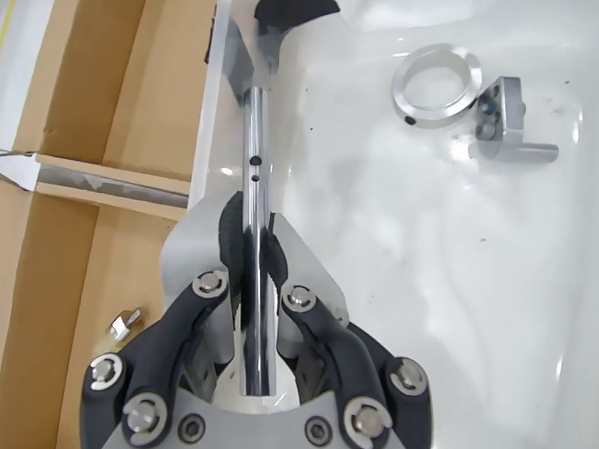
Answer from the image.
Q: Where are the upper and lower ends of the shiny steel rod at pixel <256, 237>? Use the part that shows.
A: <255, 86> and <256, 395>
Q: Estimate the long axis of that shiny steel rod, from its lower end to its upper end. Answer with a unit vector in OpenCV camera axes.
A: x=-0.04, y=-0.97, z=0.22
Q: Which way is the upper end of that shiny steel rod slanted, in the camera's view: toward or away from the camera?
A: Away from the camera.
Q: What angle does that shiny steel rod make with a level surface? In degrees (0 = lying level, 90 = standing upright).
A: 6°.
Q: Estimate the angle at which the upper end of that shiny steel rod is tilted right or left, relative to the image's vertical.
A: 0°.
